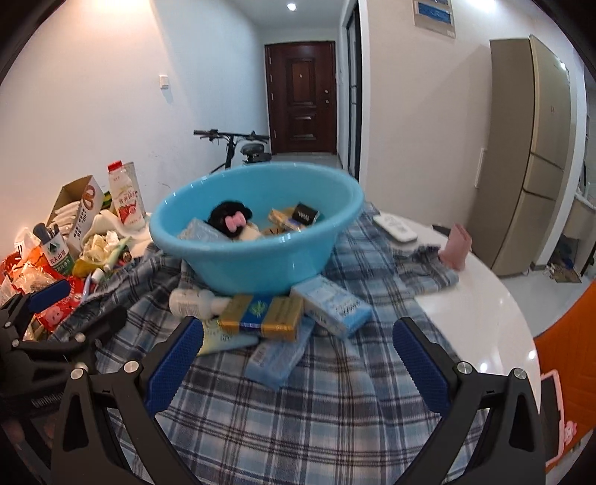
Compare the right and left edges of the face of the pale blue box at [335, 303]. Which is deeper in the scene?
right

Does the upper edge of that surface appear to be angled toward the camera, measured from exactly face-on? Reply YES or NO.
NO

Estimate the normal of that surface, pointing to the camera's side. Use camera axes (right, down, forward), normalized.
(0.16, -0.90, -0.40)

